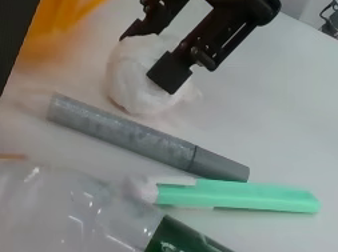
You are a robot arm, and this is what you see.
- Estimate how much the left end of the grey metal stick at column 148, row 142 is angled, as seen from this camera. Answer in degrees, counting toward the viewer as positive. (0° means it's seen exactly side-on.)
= 9
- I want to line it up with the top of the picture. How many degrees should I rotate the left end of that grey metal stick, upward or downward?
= turn it 20° down
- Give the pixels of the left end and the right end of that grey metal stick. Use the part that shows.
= column 49, row 105 and column 247, row 179
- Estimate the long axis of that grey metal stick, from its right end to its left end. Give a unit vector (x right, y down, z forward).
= (-0.92, -0.34, -0.18)
